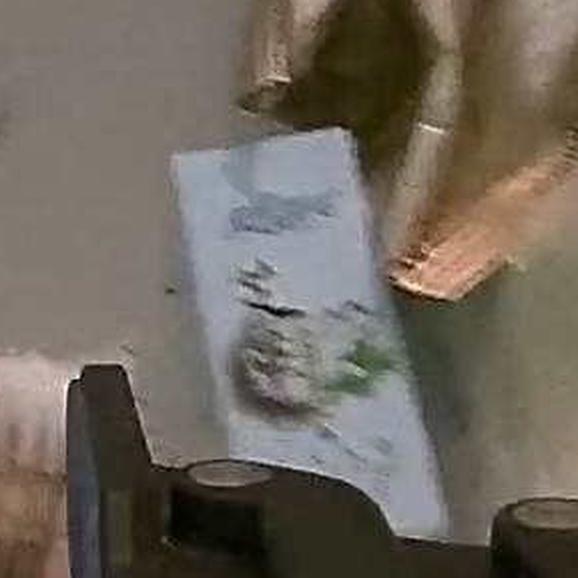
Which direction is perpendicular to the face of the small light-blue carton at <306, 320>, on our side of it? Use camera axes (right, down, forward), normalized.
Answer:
(0.05, -0.35, -0.94)
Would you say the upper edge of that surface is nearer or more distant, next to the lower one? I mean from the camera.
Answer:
more distant
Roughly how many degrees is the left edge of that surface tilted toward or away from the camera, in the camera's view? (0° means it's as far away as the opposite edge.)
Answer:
toward by 4°
